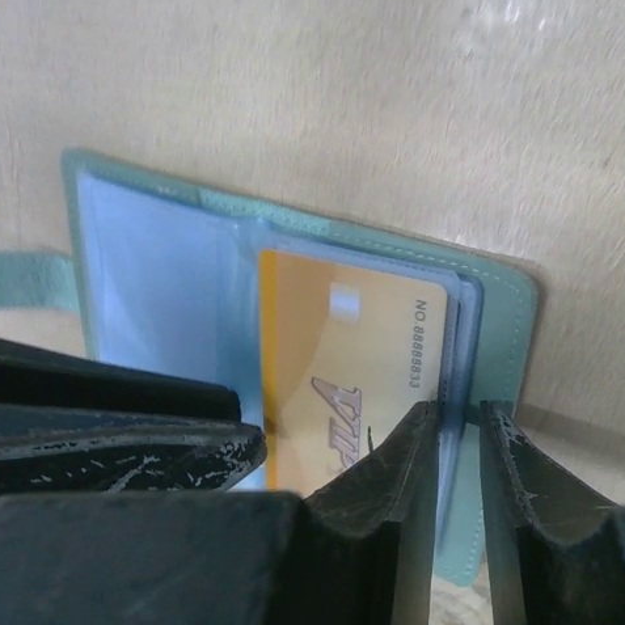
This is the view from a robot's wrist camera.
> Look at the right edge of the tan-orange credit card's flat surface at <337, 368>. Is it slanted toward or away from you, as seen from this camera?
Toward me.
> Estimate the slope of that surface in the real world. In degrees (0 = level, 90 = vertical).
6 deg.
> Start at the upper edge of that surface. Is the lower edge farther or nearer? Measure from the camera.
Farther.
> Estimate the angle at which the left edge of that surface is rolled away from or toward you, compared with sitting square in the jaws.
Away from me by 17 deg.
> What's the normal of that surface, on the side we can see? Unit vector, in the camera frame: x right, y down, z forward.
x=-0.52, y=0.31, z=-0.80
